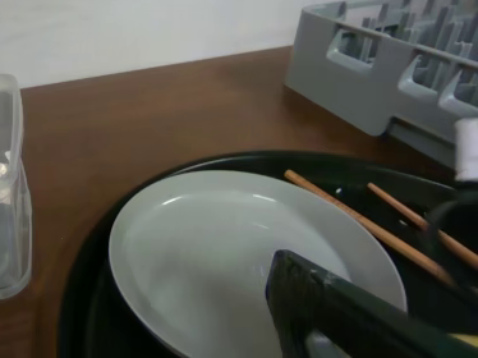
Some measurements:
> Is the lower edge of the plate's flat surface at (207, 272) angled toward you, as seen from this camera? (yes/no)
Yes
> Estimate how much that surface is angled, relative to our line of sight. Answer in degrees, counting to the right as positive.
9
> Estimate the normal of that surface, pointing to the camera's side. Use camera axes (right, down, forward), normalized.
x=0.14, y=-0.79, z=-0.60
